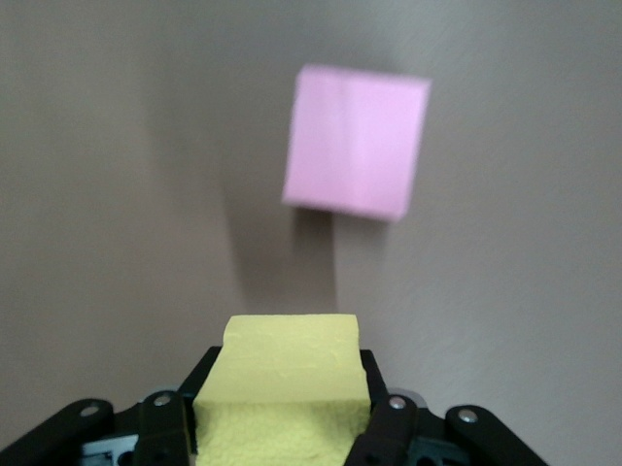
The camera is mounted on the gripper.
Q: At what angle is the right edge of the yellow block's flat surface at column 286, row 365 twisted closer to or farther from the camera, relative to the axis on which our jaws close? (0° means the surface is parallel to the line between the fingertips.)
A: 1 deg farther
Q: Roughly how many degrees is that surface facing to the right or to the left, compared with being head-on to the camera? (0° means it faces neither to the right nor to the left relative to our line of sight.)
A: 3 deg left
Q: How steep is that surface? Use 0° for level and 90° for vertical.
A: 86 deg
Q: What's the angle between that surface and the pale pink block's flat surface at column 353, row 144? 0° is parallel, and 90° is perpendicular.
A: 85 deg
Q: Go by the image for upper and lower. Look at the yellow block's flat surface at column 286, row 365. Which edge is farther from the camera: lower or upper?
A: upper
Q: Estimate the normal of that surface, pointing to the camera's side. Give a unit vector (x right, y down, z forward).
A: (0.00, -0.98, -0.20)
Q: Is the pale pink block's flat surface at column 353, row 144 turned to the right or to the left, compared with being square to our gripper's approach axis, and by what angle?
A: 8 deg left
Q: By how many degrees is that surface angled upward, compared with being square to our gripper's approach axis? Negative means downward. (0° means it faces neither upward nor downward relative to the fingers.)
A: -2
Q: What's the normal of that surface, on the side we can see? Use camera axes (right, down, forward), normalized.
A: (-0.15, 0.12, -0.98)
